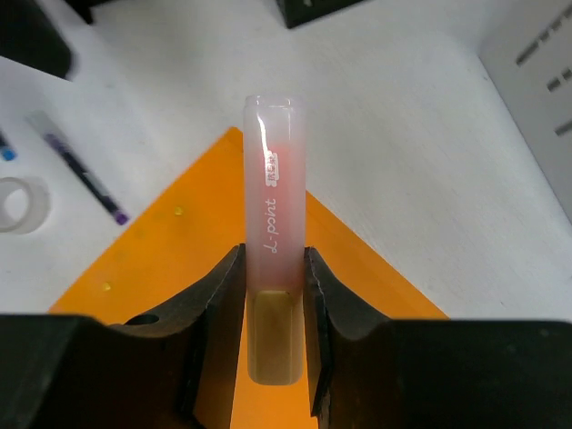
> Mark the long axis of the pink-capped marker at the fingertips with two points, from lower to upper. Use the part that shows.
(273,385) and (276,96)
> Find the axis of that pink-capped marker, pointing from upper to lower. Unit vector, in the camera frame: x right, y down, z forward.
(-0.01, 0.99, 0.13)
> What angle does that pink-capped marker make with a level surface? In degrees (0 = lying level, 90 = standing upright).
16 deg.
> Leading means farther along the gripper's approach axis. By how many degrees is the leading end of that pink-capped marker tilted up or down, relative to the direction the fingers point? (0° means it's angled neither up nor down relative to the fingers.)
Up by 47 deg.
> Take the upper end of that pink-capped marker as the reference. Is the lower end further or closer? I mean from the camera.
Further.
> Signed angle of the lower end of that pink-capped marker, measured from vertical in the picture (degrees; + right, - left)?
-1
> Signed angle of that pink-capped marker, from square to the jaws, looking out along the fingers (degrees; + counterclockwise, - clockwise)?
-1
